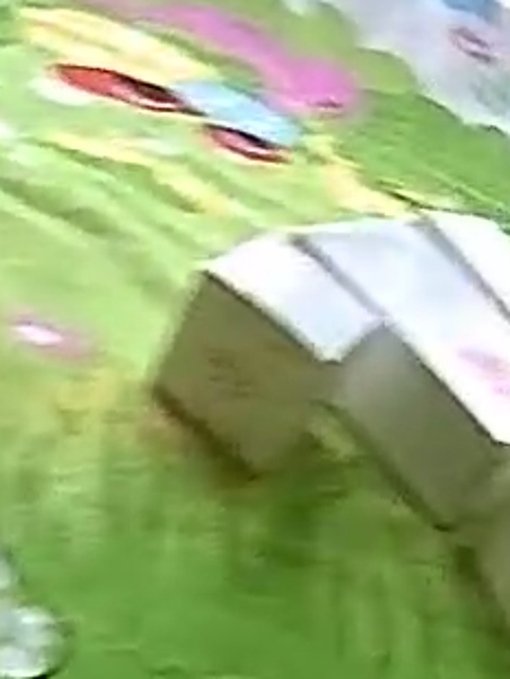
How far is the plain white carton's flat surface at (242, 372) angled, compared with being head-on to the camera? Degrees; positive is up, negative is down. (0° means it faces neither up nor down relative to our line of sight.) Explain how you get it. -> Normal (right, down, forward): (-0.40, 0.35, -0.85)
Result: -23
